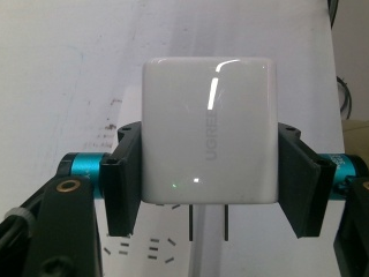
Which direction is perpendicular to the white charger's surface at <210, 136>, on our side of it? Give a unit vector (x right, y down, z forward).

(-0.01, -0.04, -1.00)

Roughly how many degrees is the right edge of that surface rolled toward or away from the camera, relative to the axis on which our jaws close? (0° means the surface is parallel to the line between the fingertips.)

1 degree toward the camera.

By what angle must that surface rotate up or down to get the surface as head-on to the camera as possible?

Turn it 2 degrees down.

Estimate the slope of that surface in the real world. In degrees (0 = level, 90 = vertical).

21 degrees.

